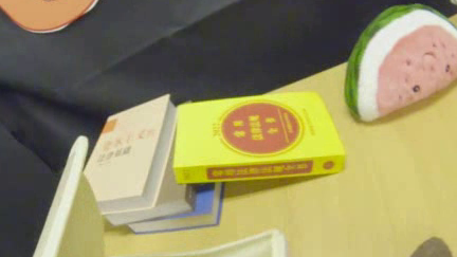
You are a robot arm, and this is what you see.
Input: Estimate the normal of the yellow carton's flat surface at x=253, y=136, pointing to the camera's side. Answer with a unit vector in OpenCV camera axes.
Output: [-0.08, -0.76, -0.65]
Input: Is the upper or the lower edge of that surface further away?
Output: Upper
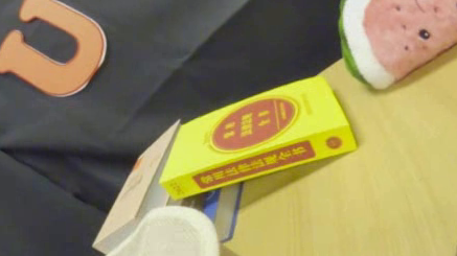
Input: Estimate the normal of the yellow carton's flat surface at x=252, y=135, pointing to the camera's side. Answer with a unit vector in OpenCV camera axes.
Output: [-0.48, -0.76, -0.43]
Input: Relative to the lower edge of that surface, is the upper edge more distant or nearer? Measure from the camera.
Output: More distant
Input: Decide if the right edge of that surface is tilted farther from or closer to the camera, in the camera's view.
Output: Closer
